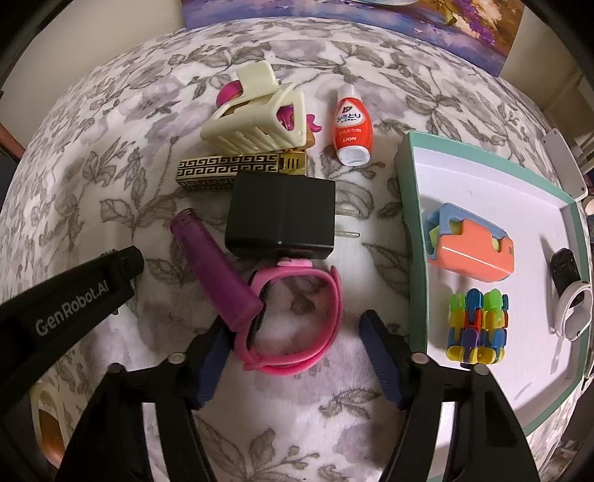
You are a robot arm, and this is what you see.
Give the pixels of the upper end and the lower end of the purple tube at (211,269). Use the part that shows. (177,213) and (249,323)
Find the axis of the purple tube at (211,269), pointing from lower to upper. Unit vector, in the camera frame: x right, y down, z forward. [-0.64, -0.63, 0.44]
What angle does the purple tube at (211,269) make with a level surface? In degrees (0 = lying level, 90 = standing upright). 14°
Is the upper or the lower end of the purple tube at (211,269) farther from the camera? upper
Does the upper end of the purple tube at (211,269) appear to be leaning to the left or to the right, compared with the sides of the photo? left
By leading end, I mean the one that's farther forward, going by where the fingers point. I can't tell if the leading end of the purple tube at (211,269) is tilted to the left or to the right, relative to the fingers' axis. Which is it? left
